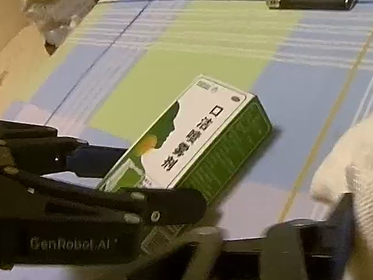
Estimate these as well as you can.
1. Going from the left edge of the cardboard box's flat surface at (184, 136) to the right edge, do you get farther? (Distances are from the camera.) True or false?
False
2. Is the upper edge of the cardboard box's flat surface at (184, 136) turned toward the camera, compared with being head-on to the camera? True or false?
False
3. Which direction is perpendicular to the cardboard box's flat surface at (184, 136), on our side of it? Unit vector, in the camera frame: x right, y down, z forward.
x=-0.45, y=-0.62, z=-0.64
